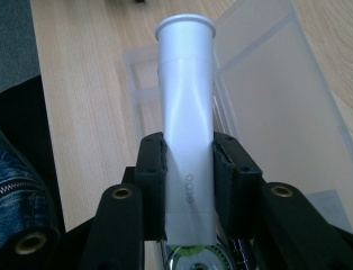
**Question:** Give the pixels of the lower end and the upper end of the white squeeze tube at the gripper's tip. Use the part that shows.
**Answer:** x=193, y=245 and x=183, y=14

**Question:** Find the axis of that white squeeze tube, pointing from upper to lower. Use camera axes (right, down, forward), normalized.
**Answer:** x=0.03, y=0.99, z=-0.14

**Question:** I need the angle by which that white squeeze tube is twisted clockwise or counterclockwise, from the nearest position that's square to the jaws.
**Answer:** 2° counterclockwise.

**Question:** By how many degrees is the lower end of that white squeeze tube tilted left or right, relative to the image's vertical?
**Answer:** 2° right.

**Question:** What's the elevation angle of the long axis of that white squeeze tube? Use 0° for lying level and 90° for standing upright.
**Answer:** 10°.

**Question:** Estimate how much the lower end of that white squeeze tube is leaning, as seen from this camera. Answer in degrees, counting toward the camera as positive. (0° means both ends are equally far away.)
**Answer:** 11

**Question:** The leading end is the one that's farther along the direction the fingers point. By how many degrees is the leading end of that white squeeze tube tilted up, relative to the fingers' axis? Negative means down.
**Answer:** 64

